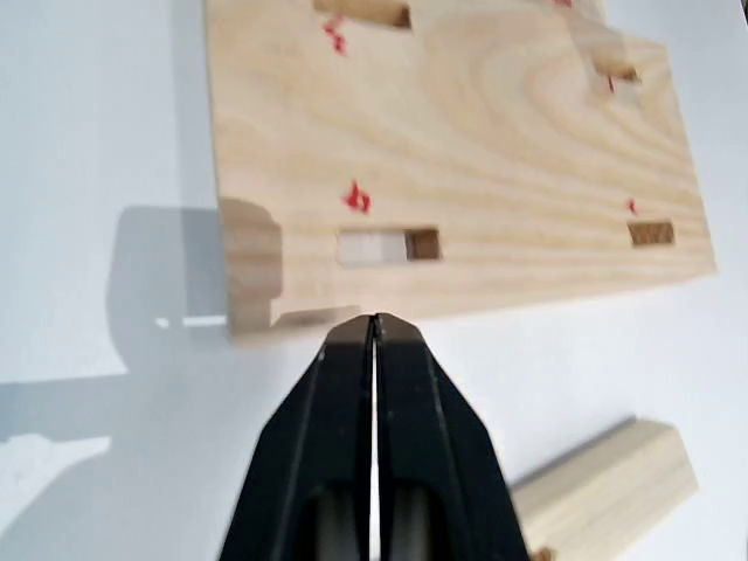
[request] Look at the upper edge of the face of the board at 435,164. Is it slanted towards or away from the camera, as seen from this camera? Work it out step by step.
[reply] Normal (right, down, forward): x=0.39, y=-0.15, z=-0.91
Result: Away
